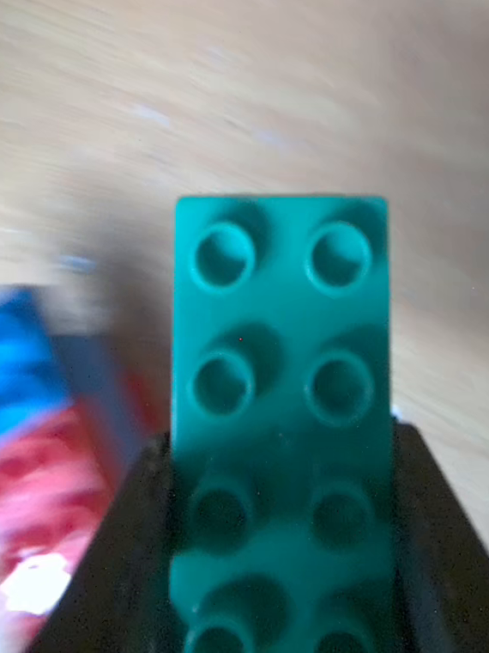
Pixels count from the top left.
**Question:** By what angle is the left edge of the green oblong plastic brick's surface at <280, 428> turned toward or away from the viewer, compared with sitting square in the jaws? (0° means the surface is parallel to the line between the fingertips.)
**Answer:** away by 1 deg

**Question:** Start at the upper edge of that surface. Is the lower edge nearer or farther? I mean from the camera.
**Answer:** farther

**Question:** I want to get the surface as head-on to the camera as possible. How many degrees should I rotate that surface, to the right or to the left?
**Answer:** 0 deg

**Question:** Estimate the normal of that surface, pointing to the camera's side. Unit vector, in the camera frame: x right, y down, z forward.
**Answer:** (-0.05, 0.13, -0.99)

